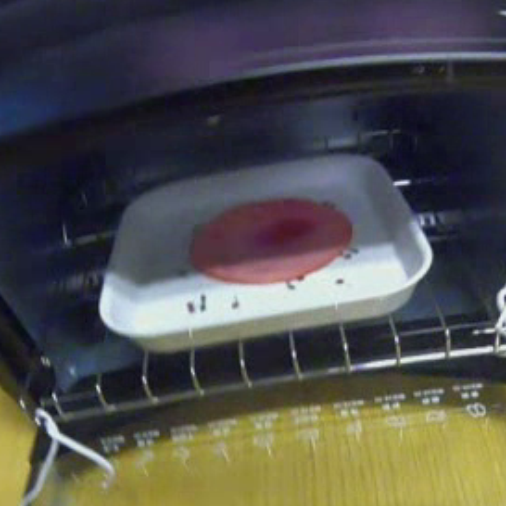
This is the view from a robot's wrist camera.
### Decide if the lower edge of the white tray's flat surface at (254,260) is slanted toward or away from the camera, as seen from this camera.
Toward.

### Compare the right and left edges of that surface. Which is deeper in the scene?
Left.

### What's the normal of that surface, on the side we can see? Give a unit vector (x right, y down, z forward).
x=-0.21, y=-0.77, z=-0.60

